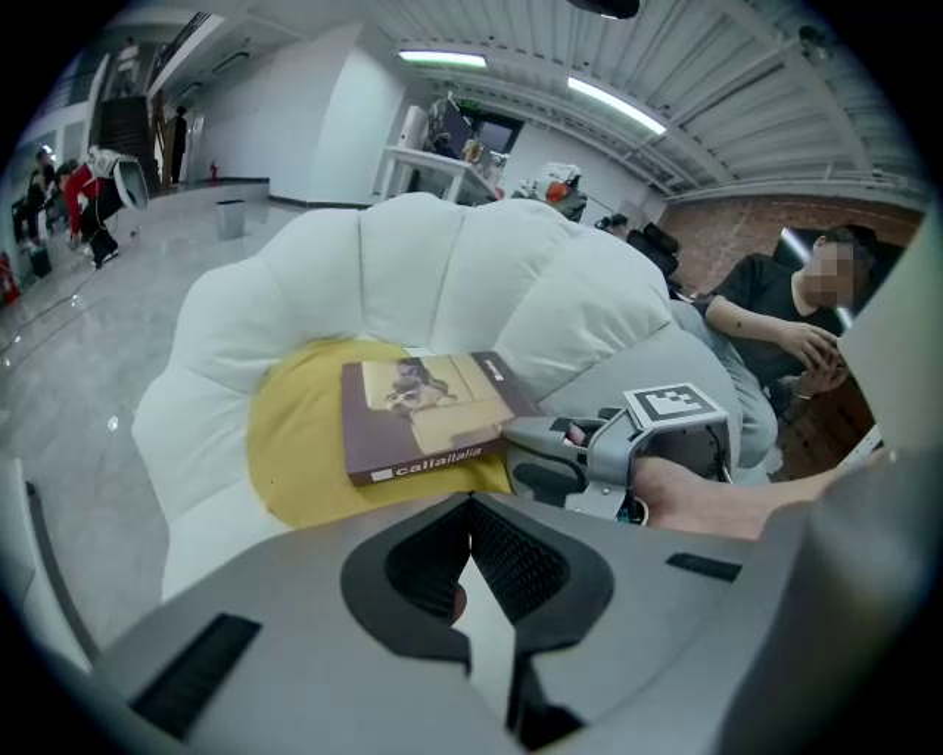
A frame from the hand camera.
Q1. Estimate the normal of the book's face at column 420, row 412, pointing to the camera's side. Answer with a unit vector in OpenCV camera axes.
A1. (0.21, -0.74, -0.64)

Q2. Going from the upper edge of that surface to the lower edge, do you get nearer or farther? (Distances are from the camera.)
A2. Nearer

